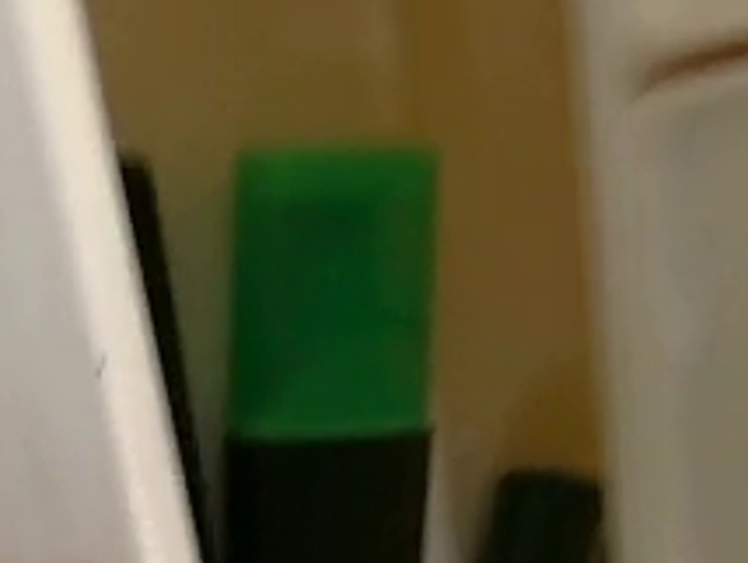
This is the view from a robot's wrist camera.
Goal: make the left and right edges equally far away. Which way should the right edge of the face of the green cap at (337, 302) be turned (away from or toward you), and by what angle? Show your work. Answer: Normal (right, down, forward): x=0.31, y=0.03, z=-0.95
Result: Turn it 17° toward me
